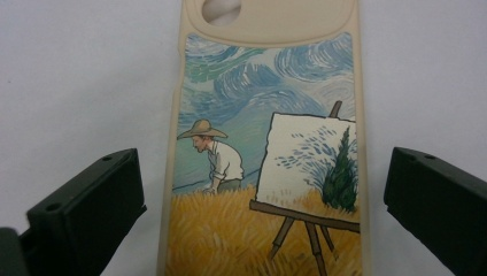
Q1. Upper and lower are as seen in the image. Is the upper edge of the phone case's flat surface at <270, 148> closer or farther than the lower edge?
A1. farther

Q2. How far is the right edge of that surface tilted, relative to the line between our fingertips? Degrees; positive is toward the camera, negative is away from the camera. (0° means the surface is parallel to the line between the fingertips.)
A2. 2

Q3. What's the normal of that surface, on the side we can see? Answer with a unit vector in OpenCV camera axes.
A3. [-0.04, -0.22, -0.98]

